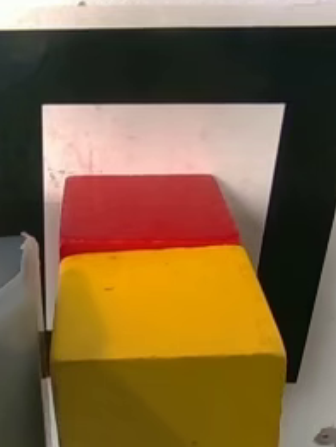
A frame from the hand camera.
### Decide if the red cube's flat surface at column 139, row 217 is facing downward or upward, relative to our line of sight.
Upward

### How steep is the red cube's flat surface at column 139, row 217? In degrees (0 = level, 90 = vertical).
90 deg

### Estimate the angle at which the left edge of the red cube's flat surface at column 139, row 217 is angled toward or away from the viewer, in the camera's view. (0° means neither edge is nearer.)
Toward the viewer by 3 deg

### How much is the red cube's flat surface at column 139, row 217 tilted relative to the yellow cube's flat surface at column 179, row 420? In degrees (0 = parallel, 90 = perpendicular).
84 deg

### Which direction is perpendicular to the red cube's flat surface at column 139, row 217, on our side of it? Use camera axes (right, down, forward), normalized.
(0.04, -0.91, -0.42)

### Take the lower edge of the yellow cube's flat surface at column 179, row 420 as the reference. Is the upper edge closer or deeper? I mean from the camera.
Closer

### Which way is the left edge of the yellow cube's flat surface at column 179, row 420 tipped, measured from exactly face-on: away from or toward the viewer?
Toward the viewer

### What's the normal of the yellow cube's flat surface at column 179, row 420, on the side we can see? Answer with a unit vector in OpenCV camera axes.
(0.13, 0.32, -0.94)

